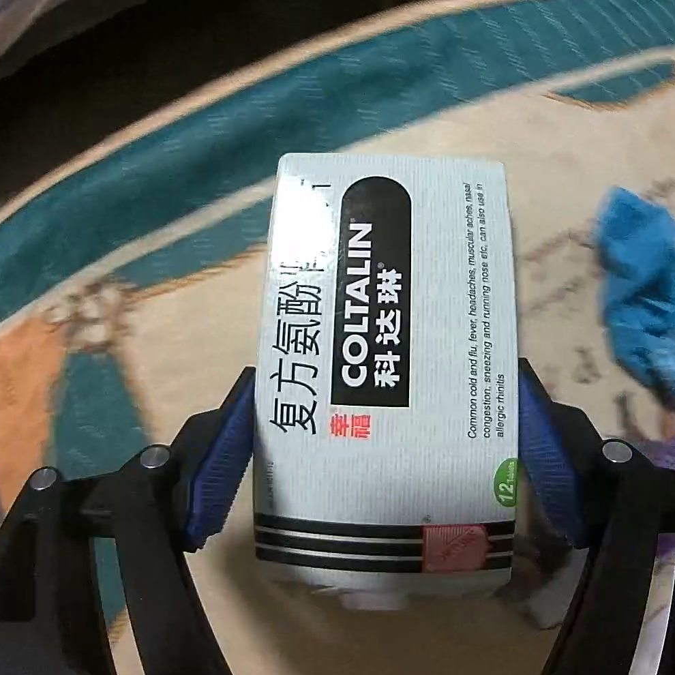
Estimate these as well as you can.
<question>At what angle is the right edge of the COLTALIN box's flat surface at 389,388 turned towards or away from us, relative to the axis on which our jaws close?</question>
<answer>0 degrees</answer>
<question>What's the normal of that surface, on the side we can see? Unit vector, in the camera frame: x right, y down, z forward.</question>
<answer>x=-0.10, y=-0.13, z=-0.99</answer>
